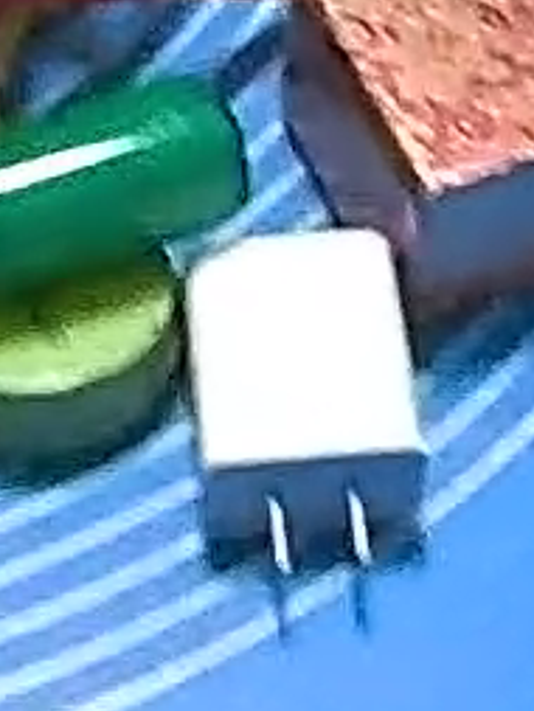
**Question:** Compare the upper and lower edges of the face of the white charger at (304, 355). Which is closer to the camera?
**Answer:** The lower edge.

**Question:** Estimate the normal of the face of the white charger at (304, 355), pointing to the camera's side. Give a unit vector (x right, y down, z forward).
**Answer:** x=0.02, y=-0.60, z=-0.80

